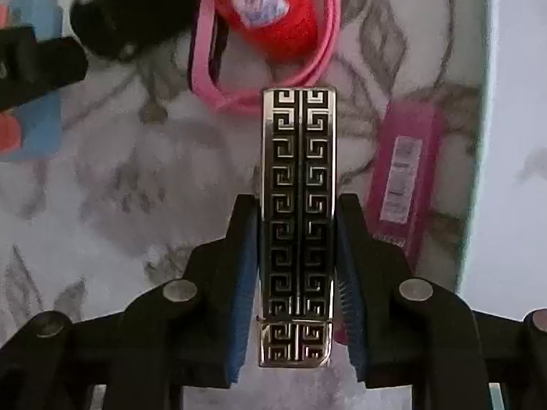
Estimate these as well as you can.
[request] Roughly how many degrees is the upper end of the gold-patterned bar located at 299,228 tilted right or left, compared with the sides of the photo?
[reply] 0°.
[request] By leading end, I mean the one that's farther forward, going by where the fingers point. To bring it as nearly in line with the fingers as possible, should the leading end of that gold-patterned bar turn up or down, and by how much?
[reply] Turn it 66° down.
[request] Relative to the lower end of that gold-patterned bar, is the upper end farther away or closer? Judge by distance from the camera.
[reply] Closer.
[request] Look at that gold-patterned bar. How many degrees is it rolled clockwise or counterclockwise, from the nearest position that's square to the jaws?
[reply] 0°.
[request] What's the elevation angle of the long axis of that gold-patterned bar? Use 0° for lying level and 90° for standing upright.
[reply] 8°.
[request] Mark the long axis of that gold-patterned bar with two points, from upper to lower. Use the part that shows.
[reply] 299,87 and 298,367
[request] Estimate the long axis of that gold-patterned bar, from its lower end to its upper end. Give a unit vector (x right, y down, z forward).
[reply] (0.00, -1.00, -0.09)
